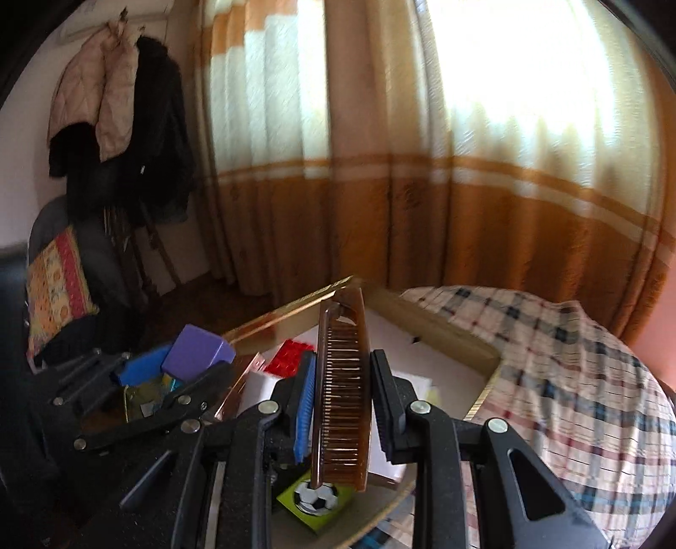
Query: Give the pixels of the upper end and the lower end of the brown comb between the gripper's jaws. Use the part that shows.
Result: (343, 287) and (339, 490)
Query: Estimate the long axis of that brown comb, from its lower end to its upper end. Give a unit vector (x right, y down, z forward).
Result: (0.03, -0.75, 0.66)
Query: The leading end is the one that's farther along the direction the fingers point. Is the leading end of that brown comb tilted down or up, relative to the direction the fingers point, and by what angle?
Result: 37 degrees up.
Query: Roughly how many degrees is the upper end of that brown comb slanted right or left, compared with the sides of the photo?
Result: 1 degree right.
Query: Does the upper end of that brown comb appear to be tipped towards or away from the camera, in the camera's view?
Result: Away.
